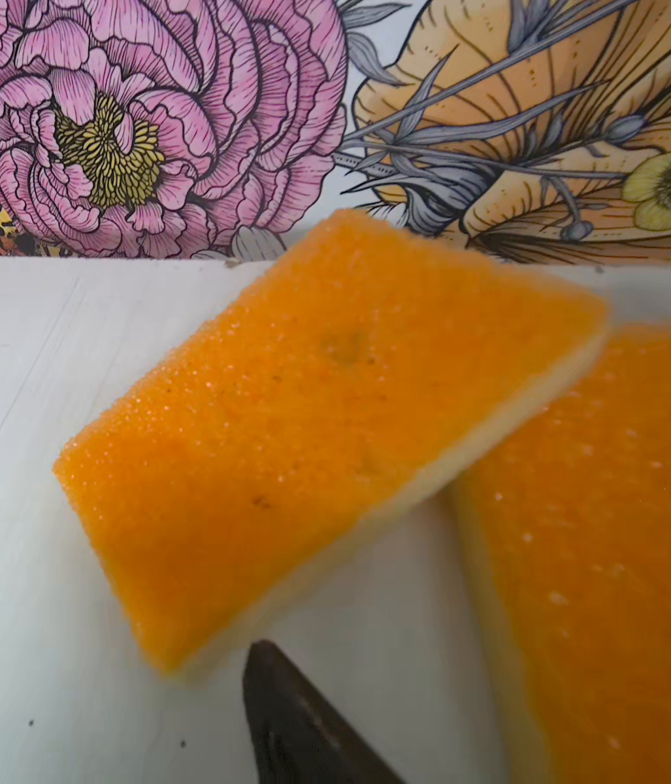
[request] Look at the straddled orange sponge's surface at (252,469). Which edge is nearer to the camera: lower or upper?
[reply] Lower
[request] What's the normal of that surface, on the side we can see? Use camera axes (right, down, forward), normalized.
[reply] x=0.03, y=-0.56, z=-0.83
